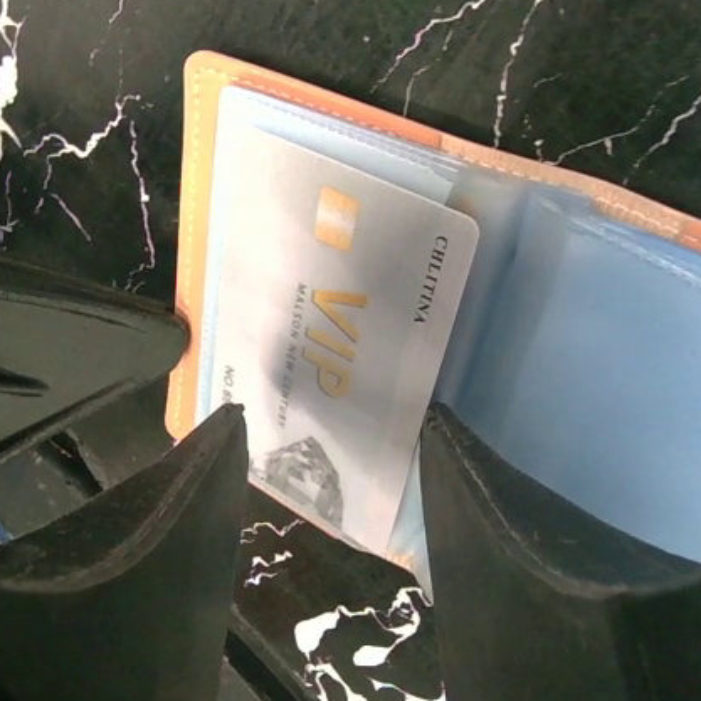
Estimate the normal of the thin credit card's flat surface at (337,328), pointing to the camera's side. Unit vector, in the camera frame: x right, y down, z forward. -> (-0.53, 0.38, -0.76)
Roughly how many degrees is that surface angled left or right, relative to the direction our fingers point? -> Left by 36°.
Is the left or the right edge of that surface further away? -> Left.
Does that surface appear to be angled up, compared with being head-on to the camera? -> Nope.
